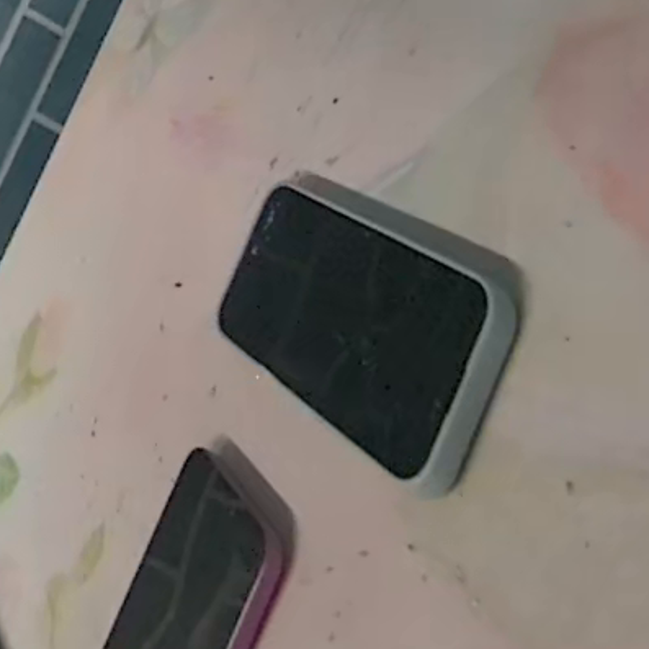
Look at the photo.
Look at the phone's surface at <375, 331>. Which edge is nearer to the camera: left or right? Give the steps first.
Normal (right, down, forward): [-0.74, -0.36, -0.57]
Result: Right.
